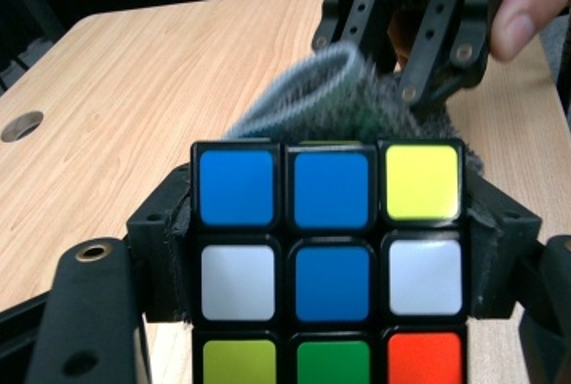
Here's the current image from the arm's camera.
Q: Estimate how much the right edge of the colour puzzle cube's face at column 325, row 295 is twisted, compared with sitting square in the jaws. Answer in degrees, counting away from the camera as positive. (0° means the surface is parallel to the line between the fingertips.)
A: 0
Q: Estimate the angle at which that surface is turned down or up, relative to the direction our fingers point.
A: Up by 19°
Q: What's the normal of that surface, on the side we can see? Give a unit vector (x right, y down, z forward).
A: (-0.03, -0.02, -1.00)
